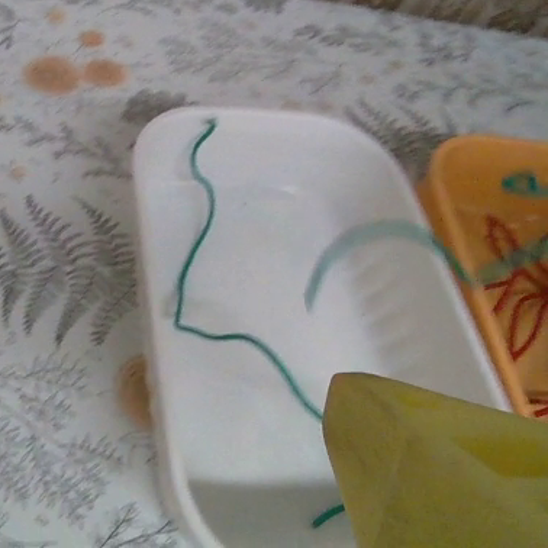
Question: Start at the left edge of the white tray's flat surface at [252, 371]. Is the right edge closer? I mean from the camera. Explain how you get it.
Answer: Normal (right, down, forward): x=0.39, y=-0.44, z=-0.81
Result: Nope.

